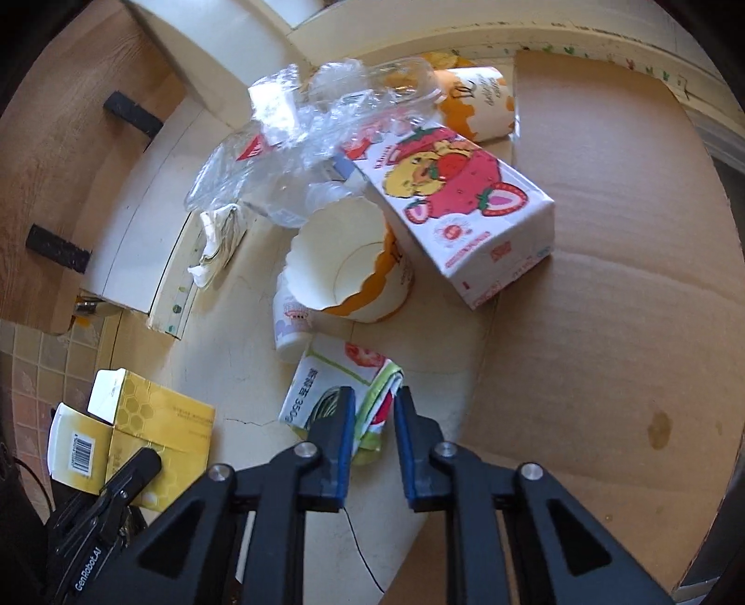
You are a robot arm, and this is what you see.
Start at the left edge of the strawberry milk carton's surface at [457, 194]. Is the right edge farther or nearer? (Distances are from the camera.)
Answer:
Nearer
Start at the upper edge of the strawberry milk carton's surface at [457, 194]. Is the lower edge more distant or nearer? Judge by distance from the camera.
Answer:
Nearer
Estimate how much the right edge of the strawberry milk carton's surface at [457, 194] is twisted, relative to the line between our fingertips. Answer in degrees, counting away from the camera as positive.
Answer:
-31
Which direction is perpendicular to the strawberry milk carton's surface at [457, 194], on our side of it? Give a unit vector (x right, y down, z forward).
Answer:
[-0.52, -0.35, -0.78]
